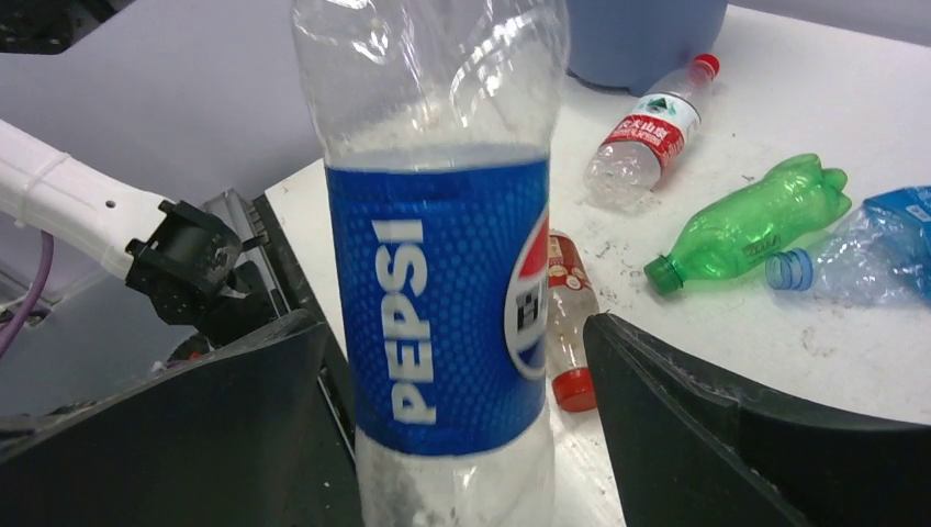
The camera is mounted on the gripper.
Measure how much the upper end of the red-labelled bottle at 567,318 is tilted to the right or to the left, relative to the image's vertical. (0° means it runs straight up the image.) Left by 1°
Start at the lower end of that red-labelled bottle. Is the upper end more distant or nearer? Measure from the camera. More distant
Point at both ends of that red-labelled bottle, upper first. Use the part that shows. 565,230 and 569,411
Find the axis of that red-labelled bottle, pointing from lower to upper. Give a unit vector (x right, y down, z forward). (0.08, -0.87, 0.49)
